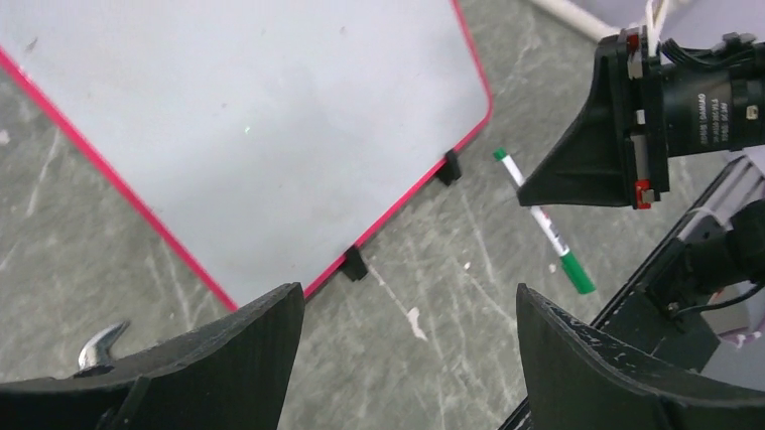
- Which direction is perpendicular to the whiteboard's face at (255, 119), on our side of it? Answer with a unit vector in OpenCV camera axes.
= [0.61, 0.04, -0.79]
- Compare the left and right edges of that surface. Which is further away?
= The right edge
